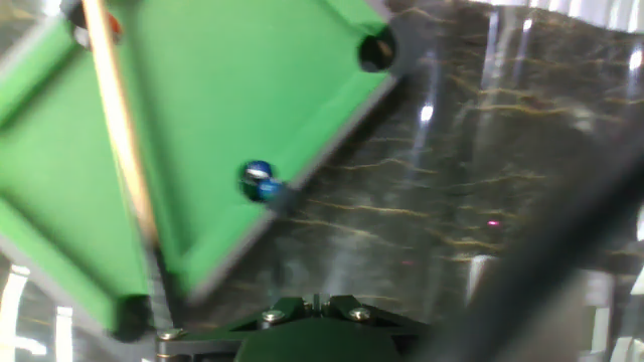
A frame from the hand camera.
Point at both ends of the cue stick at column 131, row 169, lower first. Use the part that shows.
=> column 170, row 327 and column 90, row 0
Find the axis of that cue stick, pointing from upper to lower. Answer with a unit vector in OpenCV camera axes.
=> (0.22, 0.97, 0.04)
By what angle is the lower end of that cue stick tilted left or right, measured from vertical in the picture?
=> right by 14 degrees
